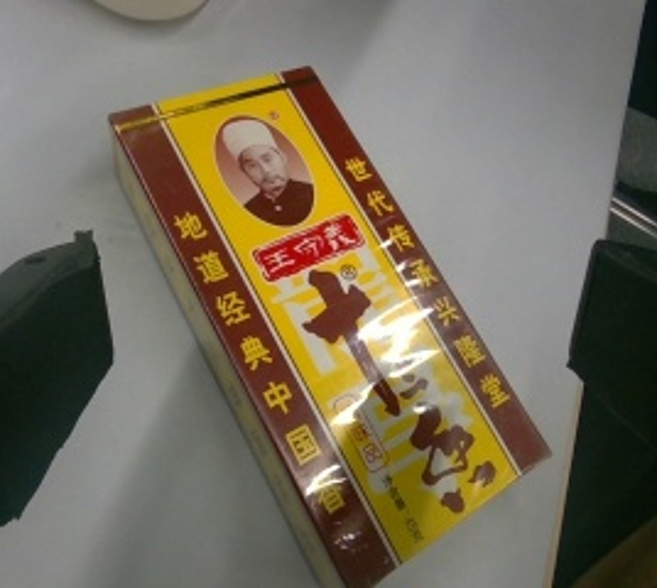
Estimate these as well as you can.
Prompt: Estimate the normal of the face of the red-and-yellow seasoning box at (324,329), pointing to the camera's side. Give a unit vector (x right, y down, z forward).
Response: x=0.29, y=-0.37, z=-0.88

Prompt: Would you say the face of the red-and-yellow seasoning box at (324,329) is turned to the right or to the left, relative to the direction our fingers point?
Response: Right.

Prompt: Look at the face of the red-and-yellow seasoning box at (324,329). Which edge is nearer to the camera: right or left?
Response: Left.

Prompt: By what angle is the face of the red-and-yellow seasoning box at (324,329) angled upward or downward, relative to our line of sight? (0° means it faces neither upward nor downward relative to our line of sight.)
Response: 19° up.

